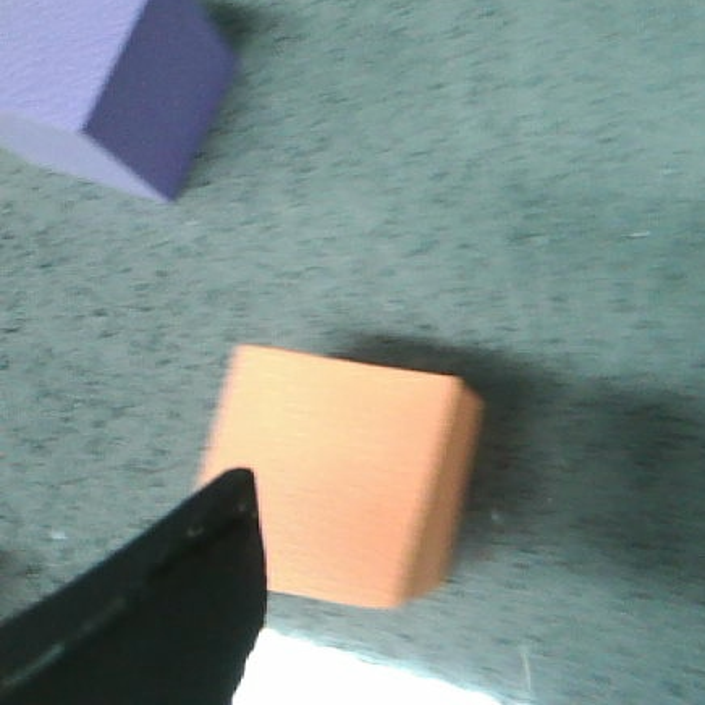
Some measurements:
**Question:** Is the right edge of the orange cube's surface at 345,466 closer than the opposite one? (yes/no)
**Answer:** Yes

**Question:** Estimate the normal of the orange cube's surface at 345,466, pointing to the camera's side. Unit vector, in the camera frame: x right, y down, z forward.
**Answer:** [-0.27, -0.17, -0.95]

